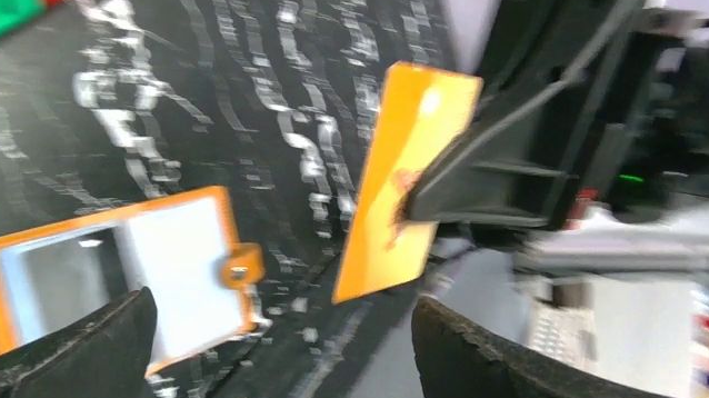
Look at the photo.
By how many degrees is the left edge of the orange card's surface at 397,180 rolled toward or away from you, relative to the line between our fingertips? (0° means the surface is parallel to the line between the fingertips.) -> Toward me by 35 deg.
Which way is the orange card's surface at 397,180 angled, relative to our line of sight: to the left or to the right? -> To the right.
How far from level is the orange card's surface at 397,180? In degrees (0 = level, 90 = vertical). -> 24 deg.
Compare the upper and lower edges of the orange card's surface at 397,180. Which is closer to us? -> The upper edge.
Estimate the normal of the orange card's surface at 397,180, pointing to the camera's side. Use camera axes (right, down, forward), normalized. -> (0.68, 0.30, -0.67)
